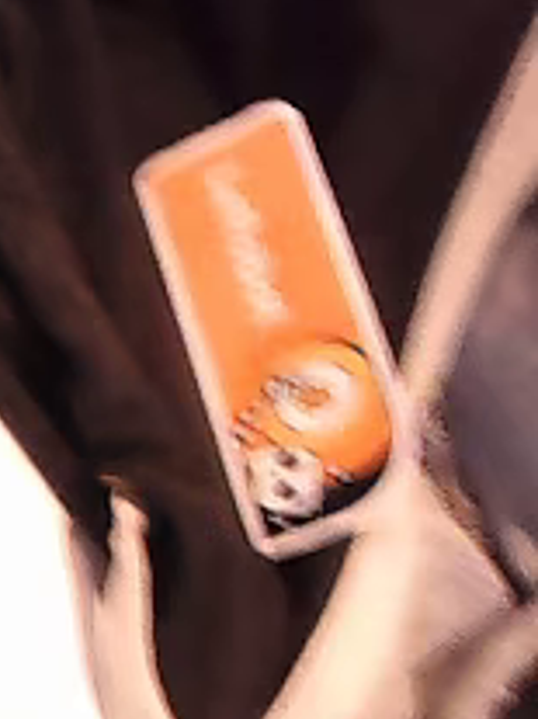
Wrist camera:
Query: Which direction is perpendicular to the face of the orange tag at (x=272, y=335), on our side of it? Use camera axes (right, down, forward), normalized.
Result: [-0.17, -0.32, -0.93]
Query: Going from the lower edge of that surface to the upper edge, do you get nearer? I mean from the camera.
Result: no
